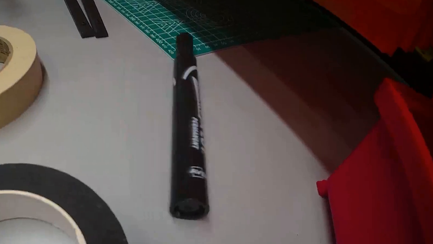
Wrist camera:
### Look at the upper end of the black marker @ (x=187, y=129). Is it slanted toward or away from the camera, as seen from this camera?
away from the camera

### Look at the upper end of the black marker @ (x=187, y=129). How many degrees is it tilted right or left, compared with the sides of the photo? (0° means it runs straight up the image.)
left by 1 degree

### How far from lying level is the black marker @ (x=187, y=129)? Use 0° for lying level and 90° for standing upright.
3 degrees

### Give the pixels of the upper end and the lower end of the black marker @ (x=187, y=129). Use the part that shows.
(x=184, y=32) and (x=188, y=218)

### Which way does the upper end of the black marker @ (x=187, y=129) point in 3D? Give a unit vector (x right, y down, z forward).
(-0.09, -0.66, 0.75)

